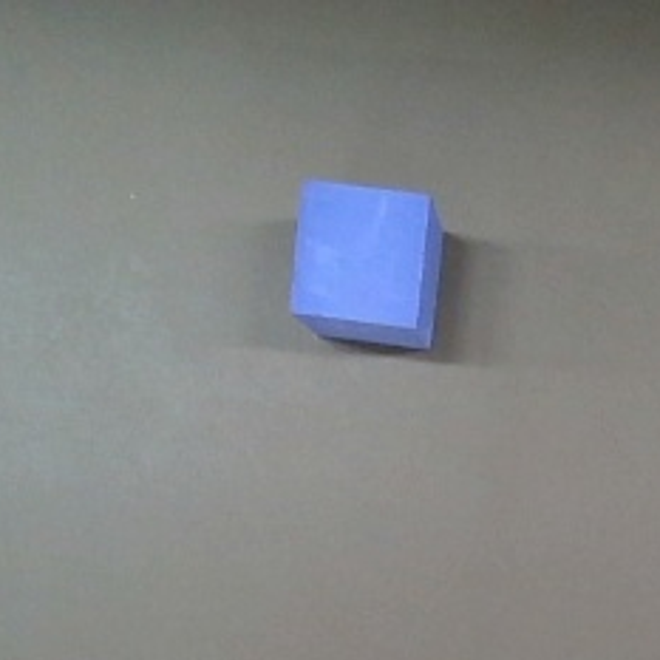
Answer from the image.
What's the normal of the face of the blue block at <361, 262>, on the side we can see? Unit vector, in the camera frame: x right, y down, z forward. x=-0.21, y=-0.15, z=-0.97
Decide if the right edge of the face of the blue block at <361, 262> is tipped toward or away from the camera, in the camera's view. toward
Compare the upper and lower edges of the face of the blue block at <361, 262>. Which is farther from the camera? upper
